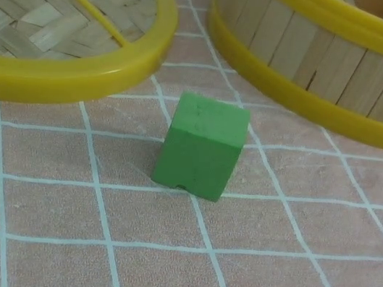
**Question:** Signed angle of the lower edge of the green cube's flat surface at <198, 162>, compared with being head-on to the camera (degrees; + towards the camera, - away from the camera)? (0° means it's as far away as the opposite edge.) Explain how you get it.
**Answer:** Normal (right, down, forward): x=-0.13, y=0.51, z=-0.85
Result: -32

